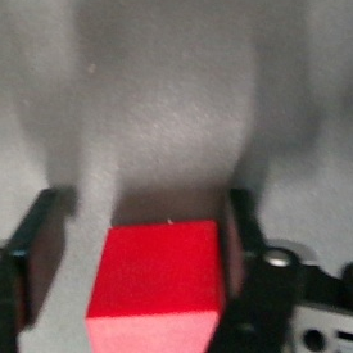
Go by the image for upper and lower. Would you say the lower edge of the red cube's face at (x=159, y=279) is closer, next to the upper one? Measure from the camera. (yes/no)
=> Yes.
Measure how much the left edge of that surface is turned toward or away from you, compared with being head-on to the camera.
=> 7° away from me.
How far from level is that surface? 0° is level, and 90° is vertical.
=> 89°.
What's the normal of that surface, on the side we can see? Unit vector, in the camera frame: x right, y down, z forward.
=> (-0.07, -0.84, -0.53)
